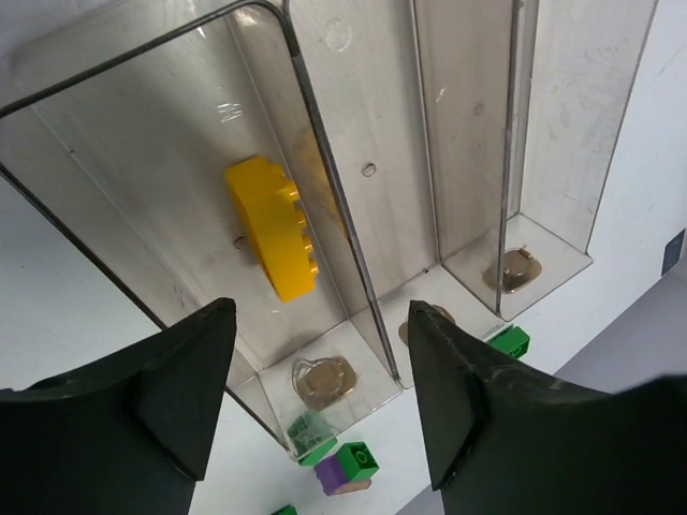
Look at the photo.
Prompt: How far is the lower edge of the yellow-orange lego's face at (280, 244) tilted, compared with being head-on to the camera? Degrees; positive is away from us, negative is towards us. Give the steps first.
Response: Normal (right, down, forward): (0.40, 0.60, -0.70)
Result: 37

